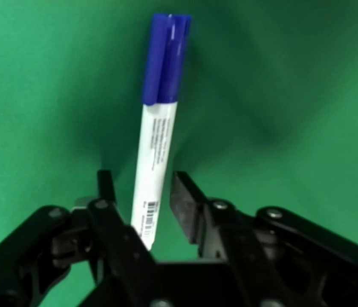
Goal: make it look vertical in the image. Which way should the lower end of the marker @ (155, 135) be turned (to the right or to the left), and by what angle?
turn it right by 8°

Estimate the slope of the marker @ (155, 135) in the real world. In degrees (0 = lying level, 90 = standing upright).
0°

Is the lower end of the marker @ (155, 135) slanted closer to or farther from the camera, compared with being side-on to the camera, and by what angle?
farther by 28°

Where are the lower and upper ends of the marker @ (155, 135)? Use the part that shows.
(140, 248) and (172, 14)

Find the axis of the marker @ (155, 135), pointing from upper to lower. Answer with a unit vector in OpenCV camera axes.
x=-0.15, y=0.88, z=0.45

